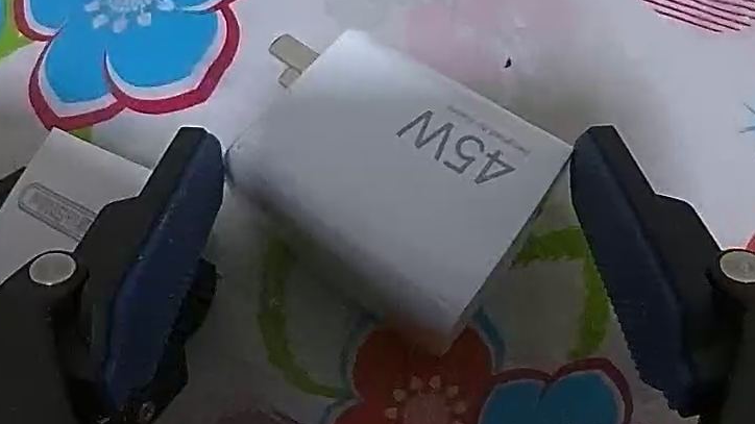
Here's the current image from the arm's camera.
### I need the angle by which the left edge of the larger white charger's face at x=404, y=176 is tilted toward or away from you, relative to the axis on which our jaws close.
away by 3 deg

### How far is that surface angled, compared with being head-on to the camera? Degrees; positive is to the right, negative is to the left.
-3

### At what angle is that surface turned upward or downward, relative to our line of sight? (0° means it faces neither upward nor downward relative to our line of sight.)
up by 21 deg

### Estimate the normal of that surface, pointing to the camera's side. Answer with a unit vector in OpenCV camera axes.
(-0.08, -0.30, -0.95)

